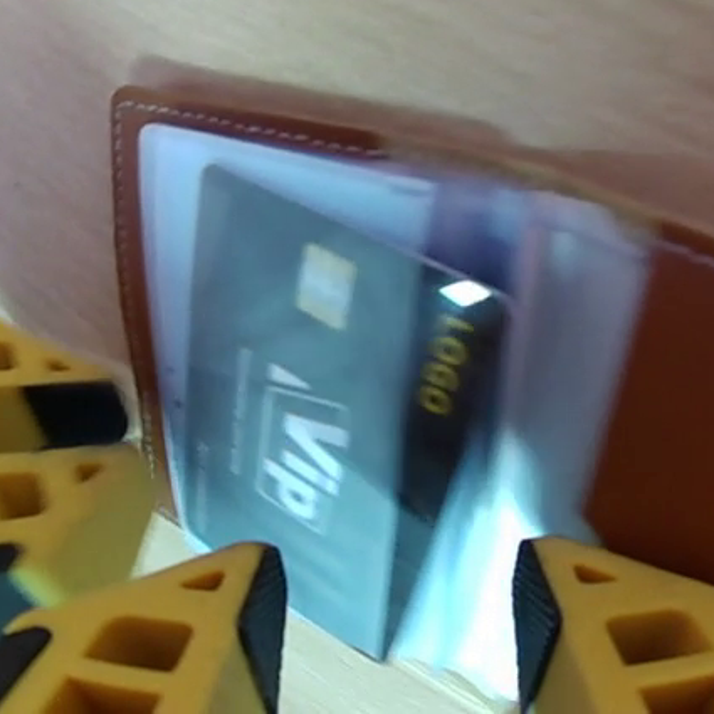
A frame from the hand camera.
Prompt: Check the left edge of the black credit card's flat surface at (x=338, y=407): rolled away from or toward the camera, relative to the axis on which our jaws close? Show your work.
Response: Normal (right, down, forward): x=-0.59, y=0.37, z=-0.72
Line between the fingertips: x=1.00, y=0.00, z=-0.05
Result: Away.

